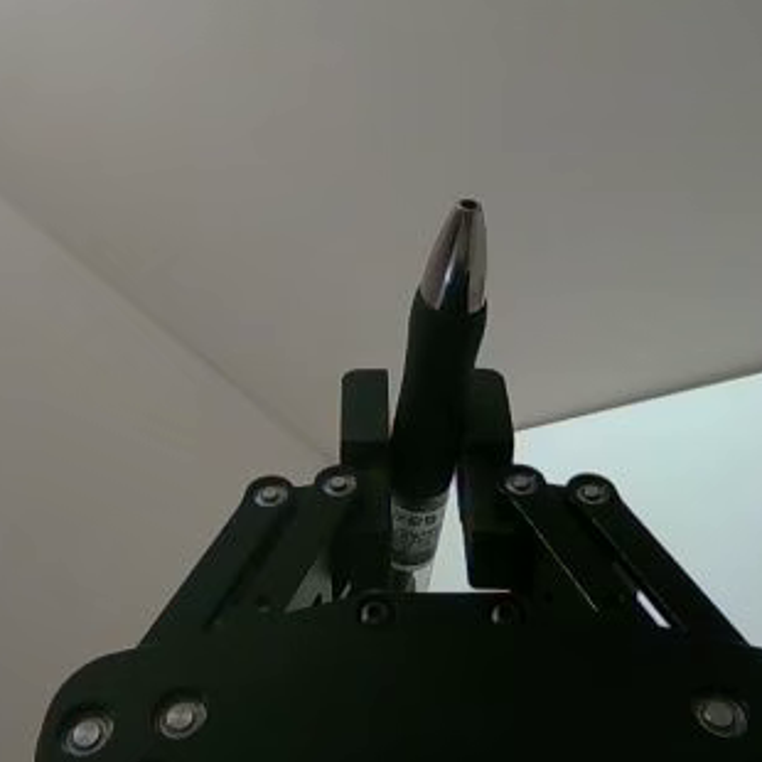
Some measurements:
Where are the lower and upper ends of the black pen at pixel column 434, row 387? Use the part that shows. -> column 400, row 588 and column 466, row 199
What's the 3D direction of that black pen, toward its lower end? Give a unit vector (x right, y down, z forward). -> x=-0.11, y=0.80, z=0.59
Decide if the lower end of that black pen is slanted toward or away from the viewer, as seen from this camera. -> away
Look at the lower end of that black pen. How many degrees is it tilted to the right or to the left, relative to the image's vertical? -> 10° left
